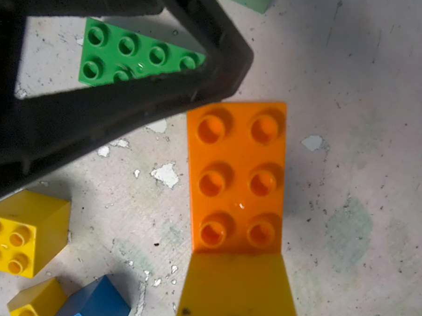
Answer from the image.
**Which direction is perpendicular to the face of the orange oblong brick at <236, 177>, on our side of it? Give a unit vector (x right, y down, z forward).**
(-0.04, 0.13, -0.99)

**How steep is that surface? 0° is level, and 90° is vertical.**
5 deg

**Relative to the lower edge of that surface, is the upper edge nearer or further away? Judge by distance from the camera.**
nearer

